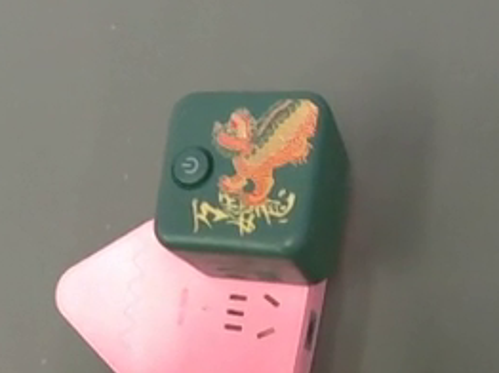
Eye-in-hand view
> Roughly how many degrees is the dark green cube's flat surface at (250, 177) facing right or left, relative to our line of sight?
15 degrees left.
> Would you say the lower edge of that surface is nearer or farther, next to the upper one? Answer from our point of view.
Nearer.
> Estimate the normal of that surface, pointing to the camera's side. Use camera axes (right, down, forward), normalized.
x=-0.24, y=-0.31, z=-0.92
